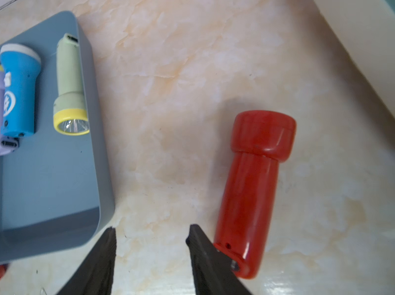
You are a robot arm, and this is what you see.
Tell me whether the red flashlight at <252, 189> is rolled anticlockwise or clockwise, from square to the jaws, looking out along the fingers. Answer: Clockwise
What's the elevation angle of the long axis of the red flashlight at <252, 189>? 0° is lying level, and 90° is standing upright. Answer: 3°
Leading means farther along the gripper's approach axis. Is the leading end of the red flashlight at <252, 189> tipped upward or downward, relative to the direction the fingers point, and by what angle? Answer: 59° up
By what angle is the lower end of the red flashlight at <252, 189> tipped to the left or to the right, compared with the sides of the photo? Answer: 12° left
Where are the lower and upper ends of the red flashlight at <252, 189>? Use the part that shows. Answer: <233, 274> and <269, 111>
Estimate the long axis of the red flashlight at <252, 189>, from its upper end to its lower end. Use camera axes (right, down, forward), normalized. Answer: [-0.25, 0.96, -0.13]
